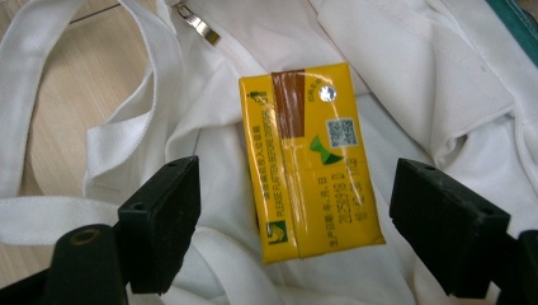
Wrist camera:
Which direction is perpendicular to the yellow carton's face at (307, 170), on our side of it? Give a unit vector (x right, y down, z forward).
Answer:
x=0.02, y=-0.17, z=-0.98
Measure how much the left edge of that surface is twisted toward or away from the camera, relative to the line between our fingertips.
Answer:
toward by 1°
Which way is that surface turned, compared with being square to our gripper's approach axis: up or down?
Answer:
up
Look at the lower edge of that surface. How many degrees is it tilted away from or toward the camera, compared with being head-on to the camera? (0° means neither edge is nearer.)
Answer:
toward by 6°
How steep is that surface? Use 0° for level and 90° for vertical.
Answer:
5°
